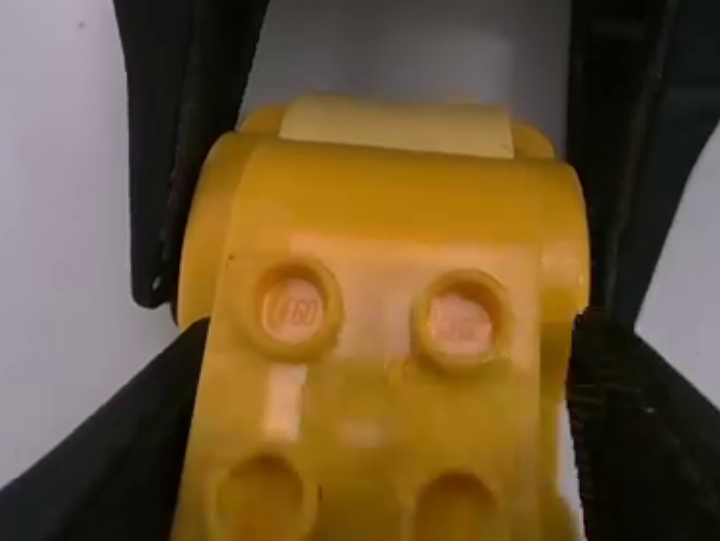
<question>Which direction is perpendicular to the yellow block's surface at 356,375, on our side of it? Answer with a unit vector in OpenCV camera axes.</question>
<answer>[0.02, -0.18, -0.98]</answer>
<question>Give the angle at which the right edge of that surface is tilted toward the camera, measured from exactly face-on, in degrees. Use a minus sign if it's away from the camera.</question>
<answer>-1</answer>
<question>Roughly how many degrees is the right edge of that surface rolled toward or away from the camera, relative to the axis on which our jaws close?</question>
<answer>Away by 4 deg.</answer>
